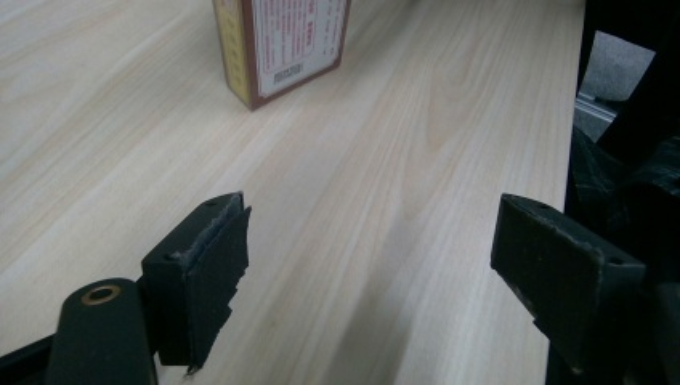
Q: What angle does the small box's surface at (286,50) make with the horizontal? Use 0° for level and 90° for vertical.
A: 84°
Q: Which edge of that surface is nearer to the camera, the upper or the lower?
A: Upper
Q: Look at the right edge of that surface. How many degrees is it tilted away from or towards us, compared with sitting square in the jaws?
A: 41° away
